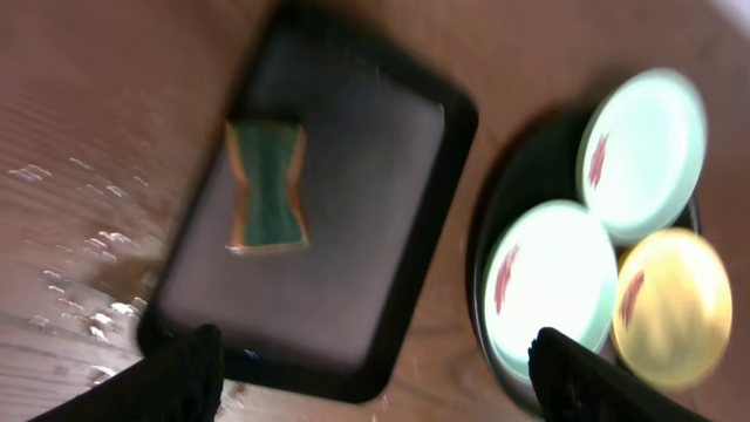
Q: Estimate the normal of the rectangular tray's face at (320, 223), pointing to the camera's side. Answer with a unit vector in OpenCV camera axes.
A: [0.38, 0.02, -0.93]
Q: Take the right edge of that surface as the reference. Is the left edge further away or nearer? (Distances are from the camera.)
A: Nearer.
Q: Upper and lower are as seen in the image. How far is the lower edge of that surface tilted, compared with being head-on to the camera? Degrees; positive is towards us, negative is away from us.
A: -3
